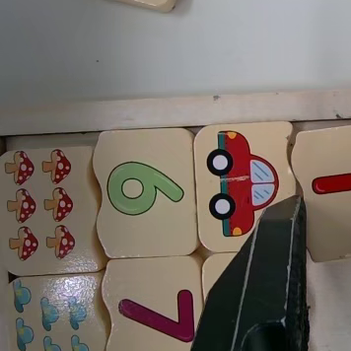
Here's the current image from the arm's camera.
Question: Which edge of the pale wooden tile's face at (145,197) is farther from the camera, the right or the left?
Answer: Left

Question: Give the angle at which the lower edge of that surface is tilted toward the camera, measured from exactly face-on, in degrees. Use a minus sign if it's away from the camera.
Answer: -3

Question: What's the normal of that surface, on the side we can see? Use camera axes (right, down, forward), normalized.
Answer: [-0.34, 0.00, -0.94]

